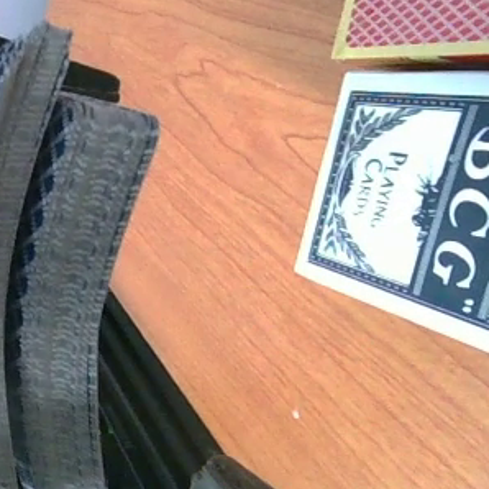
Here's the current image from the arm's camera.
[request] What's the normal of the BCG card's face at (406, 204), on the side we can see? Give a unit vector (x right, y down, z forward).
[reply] [-0.78, -0.05, -0.62]
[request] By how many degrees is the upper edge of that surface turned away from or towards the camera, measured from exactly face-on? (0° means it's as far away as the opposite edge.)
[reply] 6° away from the camera
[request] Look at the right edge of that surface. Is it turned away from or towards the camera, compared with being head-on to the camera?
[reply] towards the camera
